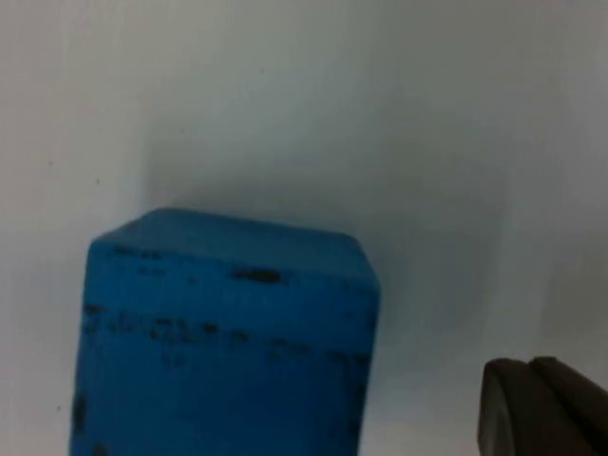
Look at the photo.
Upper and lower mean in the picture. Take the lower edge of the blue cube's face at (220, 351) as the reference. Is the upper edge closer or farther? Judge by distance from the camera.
closer
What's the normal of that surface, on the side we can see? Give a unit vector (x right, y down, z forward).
(0.00, 0.09, -1.00)
